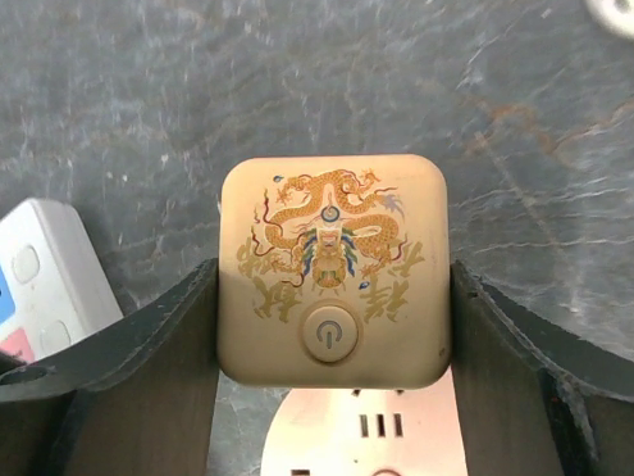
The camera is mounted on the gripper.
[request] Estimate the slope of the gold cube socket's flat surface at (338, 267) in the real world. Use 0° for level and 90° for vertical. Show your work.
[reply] Normal (right, down, forward): x=-0.13, y=-0.10, z=-0.99
Up: x=-0.38, y=-0.10, z=-0.92
Result: 15°
